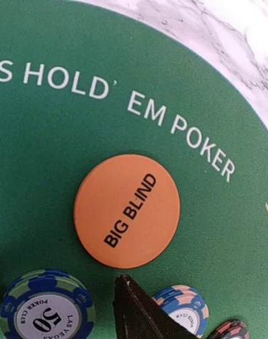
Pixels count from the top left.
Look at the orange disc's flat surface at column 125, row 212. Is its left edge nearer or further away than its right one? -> Nearer.
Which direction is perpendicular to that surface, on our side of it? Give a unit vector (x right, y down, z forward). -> (0.40, -0.06, -0.91)
